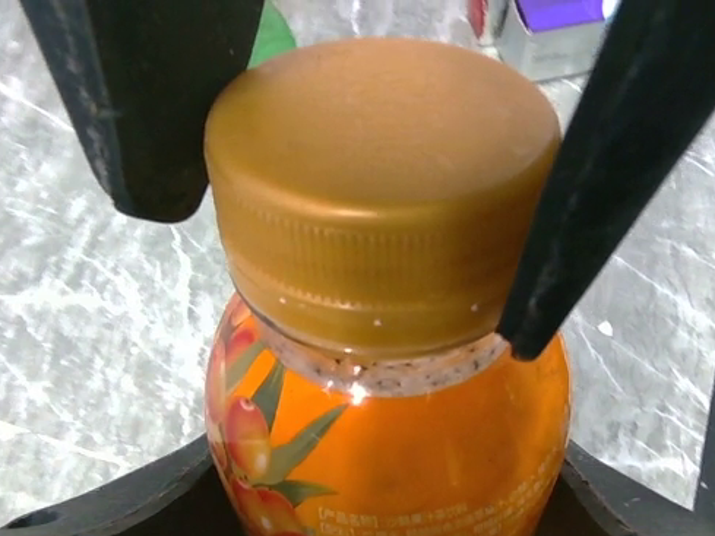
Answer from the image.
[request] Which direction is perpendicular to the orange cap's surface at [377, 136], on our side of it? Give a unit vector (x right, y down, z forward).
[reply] (-0.03, -0.73, -0.68)
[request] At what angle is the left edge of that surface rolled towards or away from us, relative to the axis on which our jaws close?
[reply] 3° towards us
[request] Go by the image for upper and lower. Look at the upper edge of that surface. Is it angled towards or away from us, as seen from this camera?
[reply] away from us
